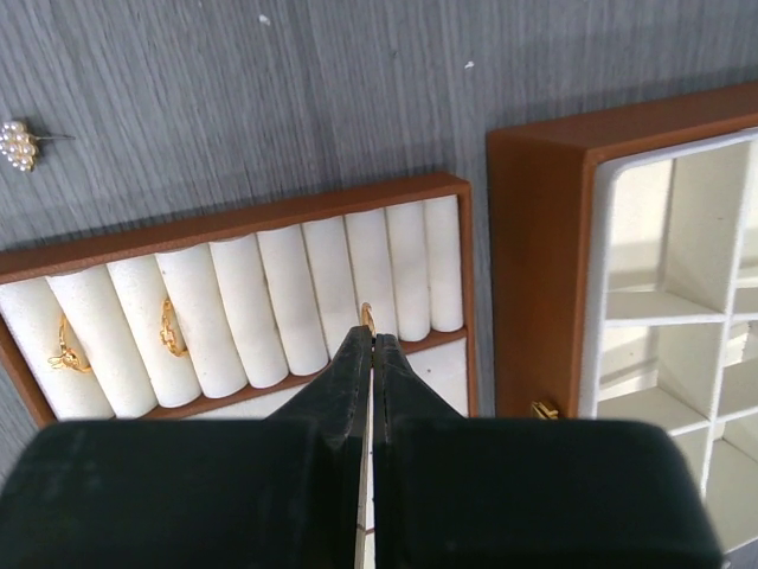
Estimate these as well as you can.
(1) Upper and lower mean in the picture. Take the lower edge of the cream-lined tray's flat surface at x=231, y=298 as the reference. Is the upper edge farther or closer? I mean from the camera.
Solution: closer
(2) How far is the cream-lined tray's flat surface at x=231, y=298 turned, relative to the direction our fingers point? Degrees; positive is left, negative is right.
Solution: -20
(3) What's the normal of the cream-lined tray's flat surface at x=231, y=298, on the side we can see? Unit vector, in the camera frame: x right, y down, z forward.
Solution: [0.31, 0.39, -0.87]
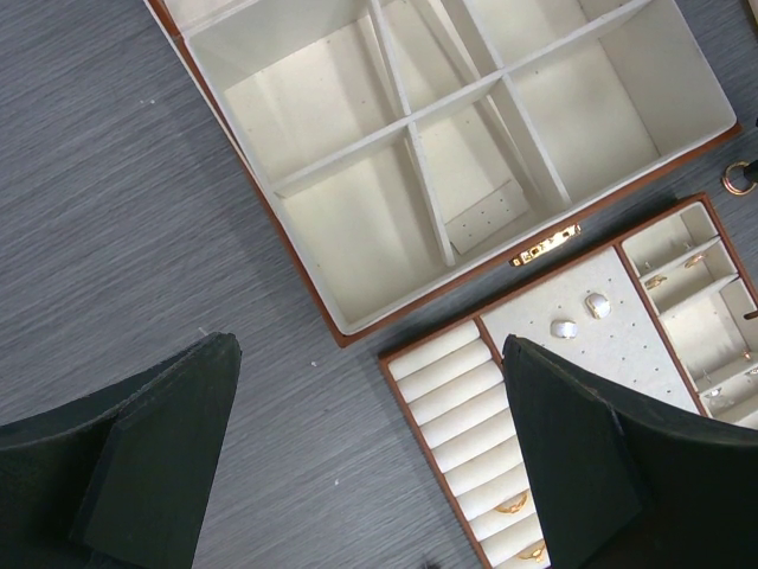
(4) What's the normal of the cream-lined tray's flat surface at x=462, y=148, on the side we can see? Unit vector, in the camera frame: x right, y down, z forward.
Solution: [0.03, -0.01, -1.00]
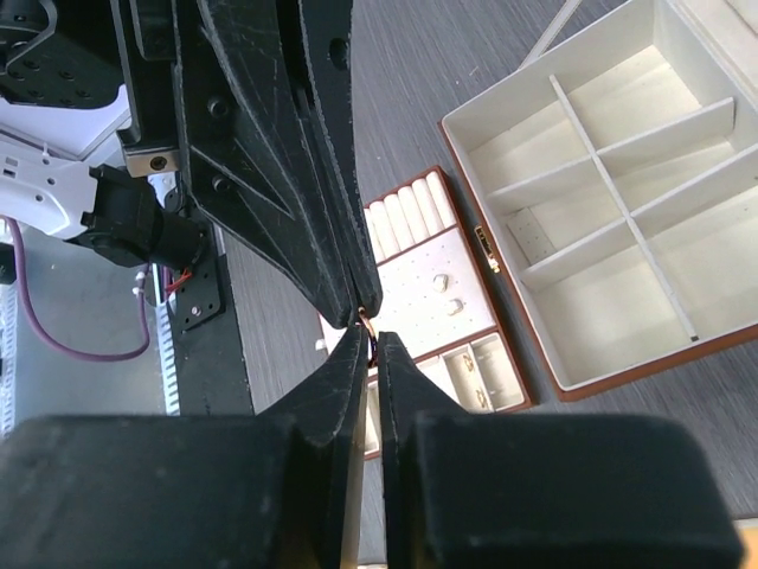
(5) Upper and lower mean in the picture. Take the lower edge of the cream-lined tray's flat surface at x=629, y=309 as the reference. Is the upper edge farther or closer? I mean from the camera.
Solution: farther
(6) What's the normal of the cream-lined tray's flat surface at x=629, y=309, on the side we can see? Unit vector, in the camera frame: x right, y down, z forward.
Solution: [-0.49, -0.22, -0.84]
